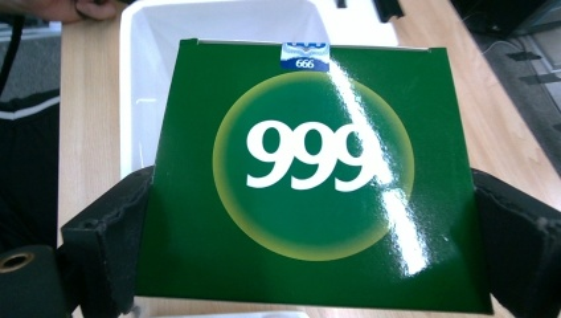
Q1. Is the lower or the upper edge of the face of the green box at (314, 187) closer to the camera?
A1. Lower.

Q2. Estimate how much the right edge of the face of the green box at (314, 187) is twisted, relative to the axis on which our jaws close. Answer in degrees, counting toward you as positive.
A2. 0

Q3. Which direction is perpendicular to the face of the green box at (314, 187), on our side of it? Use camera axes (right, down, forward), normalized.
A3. [0.00, -0.29, -0.96]

